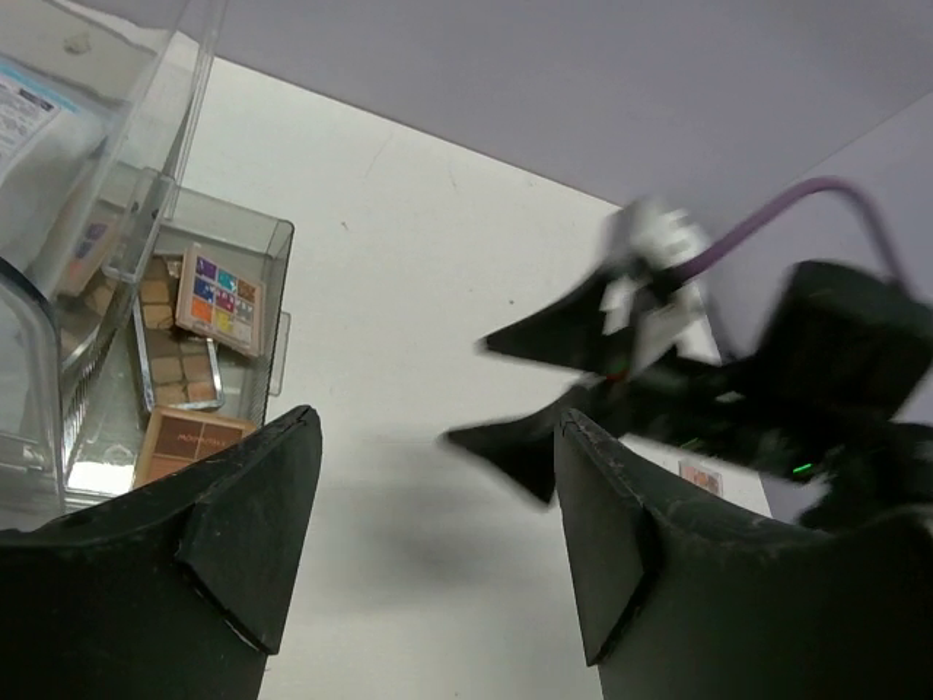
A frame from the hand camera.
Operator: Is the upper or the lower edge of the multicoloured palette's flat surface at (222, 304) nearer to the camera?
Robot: Lower.
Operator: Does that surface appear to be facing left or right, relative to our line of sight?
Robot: Right.
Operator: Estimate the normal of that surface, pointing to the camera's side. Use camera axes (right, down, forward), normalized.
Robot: [0.85, -0.37, -0.37]
